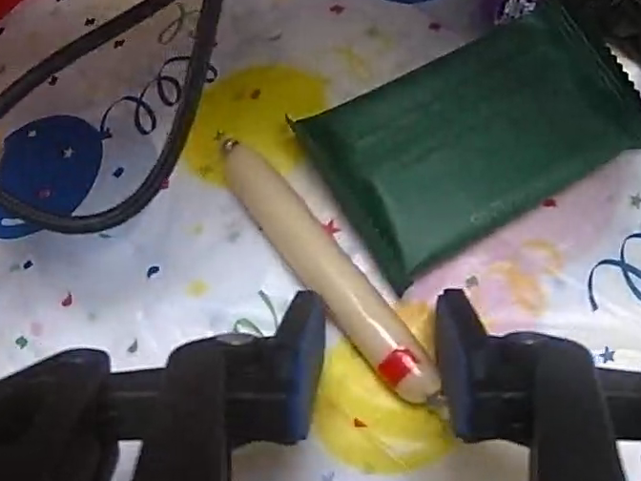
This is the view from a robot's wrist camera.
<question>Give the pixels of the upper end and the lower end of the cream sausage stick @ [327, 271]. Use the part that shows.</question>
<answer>[223, 142] and [434, 397]</answer>
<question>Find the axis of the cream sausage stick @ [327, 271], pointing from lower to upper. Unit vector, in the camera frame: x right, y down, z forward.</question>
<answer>[-0.60, -0.72, 0.36]</answer>
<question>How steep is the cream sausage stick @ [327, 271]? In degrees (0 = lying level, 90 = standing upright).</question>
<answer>0 degrees.</answer>
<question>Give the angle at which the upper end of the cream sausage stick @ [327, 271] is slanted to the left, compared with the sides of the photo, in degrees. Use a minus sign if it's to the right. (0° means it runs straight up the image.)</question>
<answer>39</answer>
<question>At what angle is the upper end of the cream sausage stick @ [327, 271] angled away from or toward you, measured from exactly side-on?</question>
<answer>20 degrees away.</answer>
